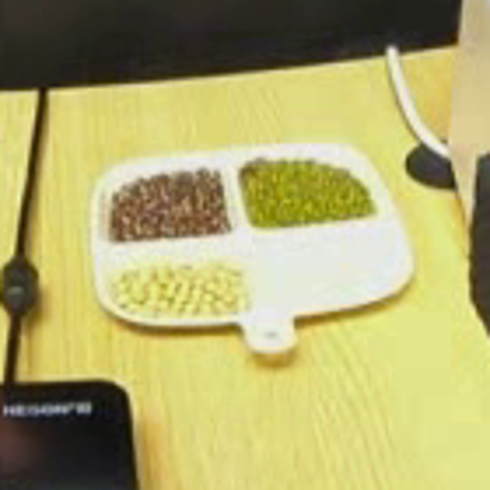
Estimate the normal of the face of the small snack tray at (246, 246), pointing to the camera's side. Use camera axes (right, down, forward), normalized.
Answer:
(-0.08, -0.71, -0.70)
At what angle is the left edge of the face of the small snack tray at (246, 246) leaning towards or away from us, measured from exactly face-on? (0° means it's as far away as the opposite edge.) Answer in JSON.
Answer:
{"direction": "away", "degrees": 7}
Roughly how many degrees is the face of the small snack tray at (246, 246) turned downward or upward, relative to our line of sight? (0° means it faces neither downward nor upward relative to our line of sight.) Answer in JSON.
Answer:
{"direction": "up", "degrees": 45}
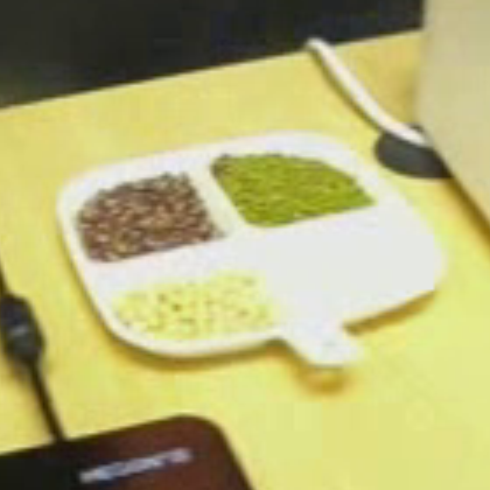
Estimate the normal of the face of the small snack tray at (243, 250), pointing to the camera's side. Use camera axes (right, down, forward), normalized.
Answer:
(-0.06, -0.79, -0.61)
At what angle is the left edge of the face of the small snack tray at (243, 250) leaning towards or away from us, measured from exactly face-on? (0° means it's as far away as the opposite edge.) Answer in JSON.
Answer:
{"direction": "away", "degrees": 5}
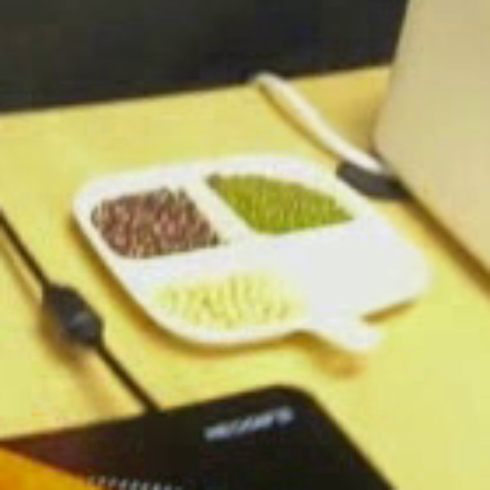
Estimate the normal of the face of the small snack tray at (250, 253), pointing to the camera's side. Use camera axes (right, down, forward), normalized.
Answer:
(0.14, -0.81, -0.57)
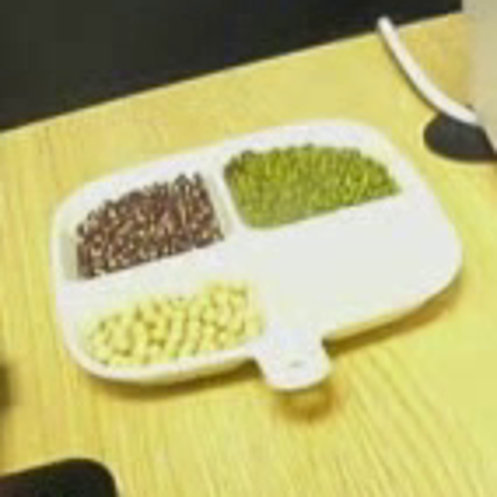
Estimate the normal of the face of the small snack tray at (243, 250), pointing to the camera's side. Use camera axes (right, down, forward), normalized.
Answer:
(-0.23, -0.78, -0.58)
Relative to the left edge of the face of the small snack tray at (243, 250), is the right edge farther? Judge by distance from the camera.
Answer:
no
